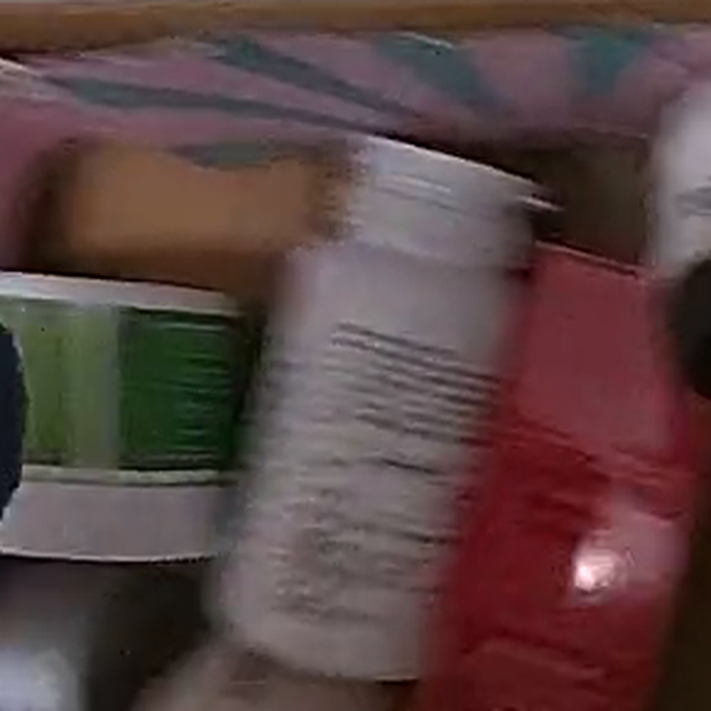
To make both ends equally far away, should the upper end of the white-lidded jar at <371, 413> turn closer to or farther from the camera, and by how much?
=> Turn it 4 degrees farther from the camera
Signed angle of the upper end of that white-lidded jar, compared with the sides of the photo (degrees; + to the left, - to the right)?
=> -14
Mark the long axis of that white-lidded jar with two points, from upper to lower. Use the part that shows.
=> <441, 150> and <305, 675>
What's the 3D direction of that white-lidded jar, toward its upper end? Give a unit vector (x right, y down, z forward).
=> [0.26, -0.96, -0.03]
